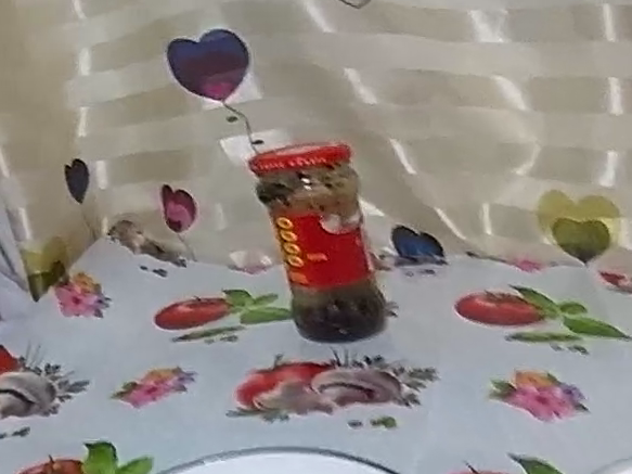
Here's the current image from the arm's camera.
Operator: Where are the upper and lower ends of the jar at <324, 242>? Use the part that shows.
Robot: <296, 145> and <347, 341>
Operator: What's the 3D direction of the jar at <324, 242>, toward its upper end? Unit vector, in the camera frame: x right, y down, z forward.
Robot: [-0.19, -0.95, -0.25]
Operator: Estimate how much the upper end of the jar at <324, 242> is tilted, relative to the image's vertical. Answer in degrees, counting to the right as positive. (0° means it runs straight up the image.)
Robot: -15
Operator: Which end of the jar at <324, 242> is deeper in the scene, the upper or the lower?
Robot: Lower.
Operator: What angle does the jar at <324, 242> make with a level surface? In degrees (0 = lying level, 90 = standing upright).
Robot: 89 degrees.
